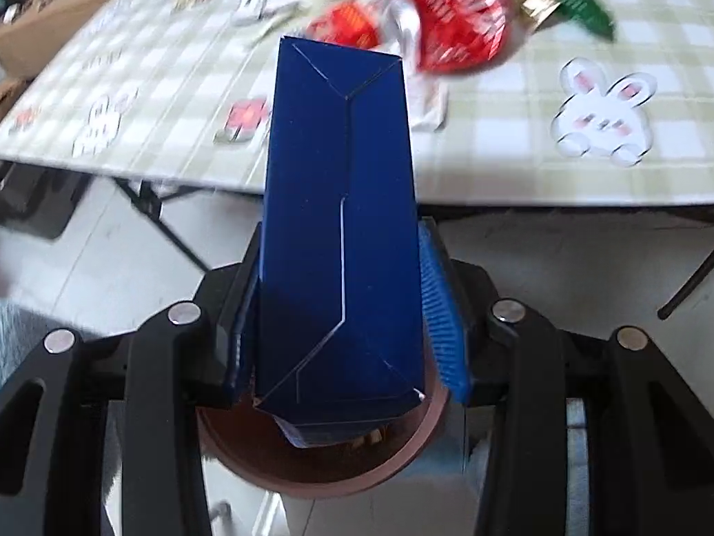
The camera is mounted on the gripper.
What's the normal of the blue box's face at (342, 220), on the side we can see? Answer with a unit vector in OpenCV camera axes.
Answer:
x=0.27, y=-0.25, z=-0.93
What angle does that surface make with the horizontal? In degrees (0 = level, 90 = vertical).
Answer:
31°.
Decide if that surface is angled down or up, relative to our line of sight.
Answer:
Up.
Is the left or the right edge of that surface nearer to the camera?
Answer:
Left.
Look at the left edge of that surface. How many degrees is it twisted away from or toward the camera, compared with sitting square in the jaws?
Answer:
Toward by 14°.
